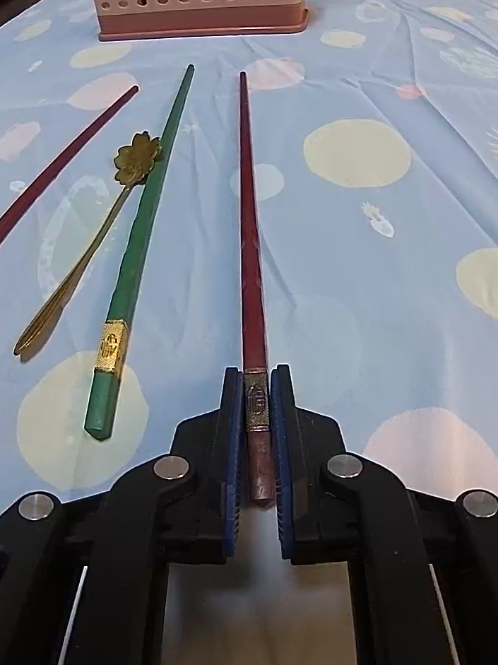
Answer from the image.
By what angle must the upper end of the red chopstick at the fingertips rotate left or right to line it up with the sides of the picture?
Turn it 2° right
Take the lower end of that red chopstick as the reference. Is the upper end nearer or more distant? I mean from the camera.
More distant
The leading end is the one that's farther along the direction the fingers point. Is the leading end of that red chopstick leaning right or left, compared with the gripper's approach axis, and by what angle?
3° left
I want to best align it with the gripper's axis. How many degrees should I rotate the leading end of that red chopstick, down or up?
Turn it 35° down
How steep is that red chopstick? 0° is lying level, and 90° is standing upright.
1°
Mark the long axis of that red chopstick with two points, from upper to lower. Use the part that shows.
(243, 72) and (261, 505)
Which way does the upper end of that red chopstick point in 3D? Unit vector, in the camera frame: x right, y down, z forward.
(-0.03, -0.85, 0.53)
